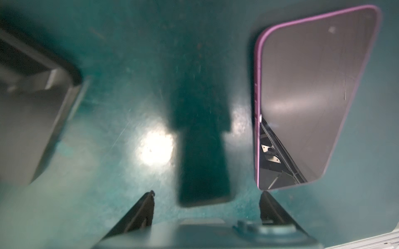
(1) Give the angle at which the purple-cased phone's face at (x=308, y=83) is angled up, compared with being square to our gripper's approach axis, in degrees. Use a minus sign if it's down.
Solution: -4
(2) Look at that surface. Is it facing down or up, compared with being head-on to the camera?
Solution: Down
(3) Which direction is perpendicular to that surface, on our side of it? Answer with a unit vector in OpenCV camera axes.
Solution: x=0.05, y=0.53, z=-0.85
